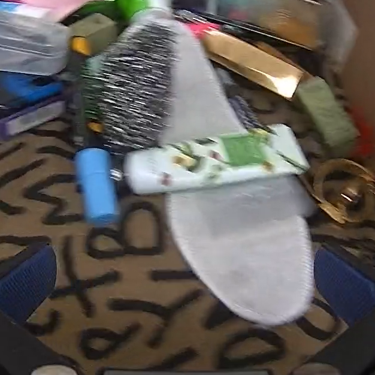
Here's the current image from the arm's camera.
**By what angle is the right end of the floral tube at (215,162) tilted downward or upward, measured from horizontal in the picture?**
9 degrees upward

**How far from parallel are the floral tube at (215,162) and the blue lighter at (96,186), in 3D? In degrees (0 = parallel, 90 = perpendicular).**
89 degrees

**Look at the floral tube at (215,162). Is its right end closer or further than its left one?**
further

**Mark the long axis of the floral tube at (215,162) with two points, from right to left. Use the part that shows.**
(306,147) and (124,177)

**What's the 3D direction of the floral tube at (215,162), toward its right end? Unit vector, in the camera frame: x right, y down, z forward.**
(0.96, -0.17, 0.23)

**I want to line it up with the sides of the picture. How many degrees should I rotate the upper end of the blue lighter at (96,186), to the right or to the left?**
turn it 9 degrees to the right

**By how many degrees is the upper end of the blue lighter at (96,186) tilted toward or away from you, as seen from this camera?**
25 degrees away from me

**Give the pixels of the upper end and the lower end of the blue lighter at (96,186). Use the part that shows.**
(90,147) and (102,226)

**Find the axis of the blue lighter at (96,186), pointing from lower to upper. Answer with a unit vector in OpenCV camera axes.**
(-0.22, -0.90, 0.38)

